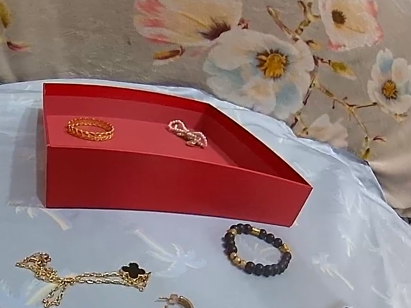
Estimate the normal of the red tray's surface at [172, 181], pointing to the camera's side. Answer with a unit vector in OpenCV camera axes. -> x=0.41, y=0.43, z=-0.80
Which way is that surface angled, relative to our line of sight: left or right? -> right
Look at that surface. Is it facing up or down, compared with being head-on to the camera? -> down
